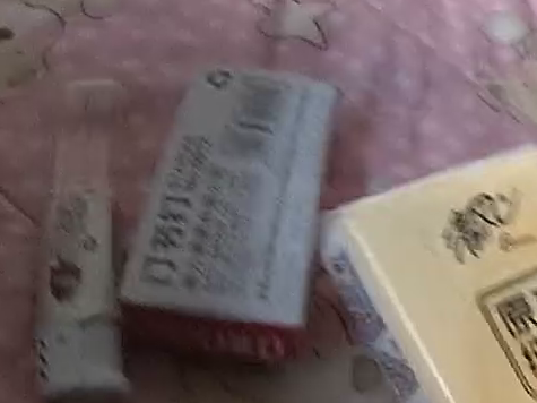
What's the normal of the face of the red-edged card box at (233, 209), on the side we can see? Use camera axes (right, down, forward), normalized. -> (0.05, -0.61, -0.79)
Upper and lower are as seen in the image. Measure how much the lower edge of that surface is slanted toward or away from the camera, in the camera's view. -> 37 degrees toward the camera
